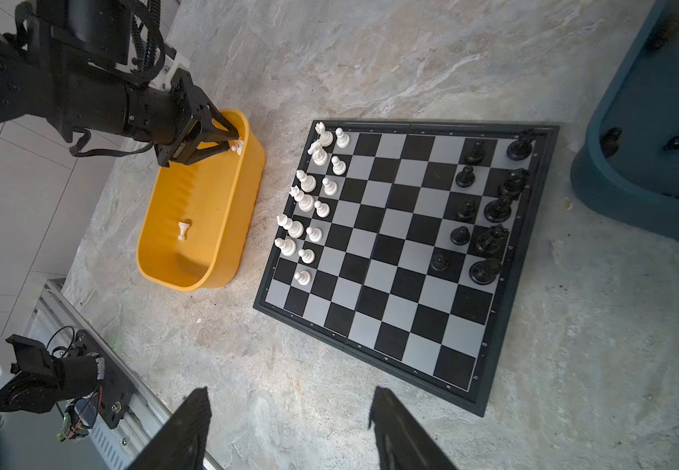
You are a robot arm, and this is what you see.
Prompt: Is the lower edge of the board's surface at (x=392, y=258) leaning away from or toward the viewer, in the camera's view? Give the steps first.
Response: Normal (right, down, forward): (-0.28, -0.27, -0.92)
Result: toward

